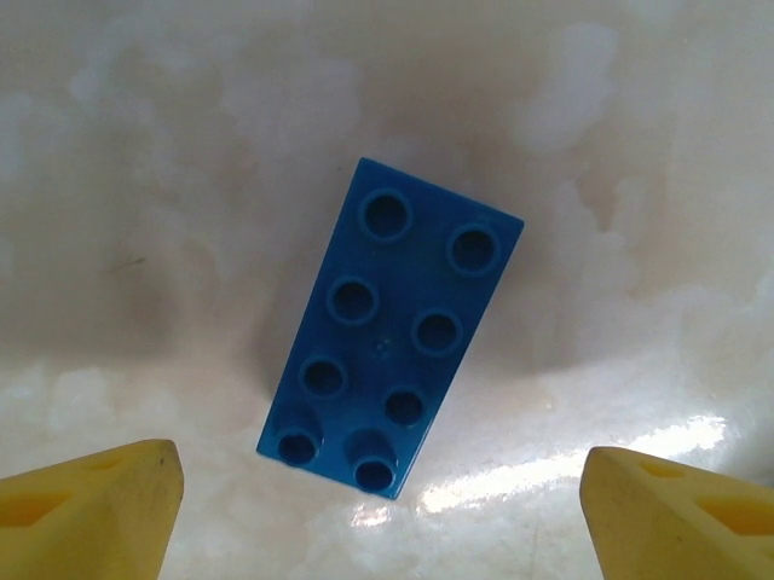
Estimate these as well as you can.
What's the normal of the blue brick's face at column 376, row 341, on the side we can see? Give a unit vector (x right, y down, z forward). (-0.07, 0.23, -0.97)
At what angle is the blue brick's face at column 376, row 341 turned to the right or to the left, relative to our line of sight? to the left by 6 degrees
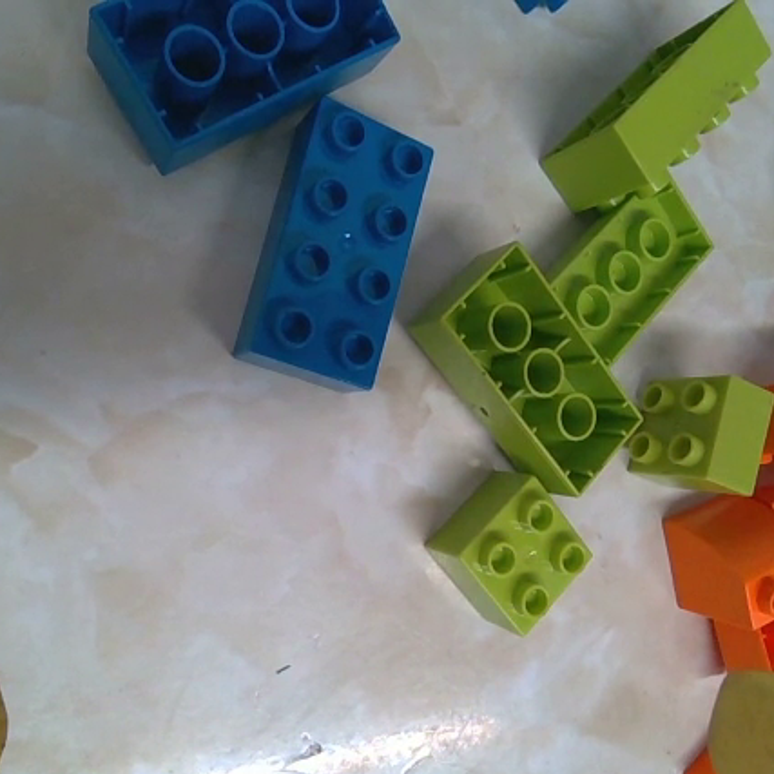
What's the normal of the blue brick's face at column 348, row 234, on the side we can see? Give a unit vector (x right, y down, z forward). (0.42, -0.06, -0.91)
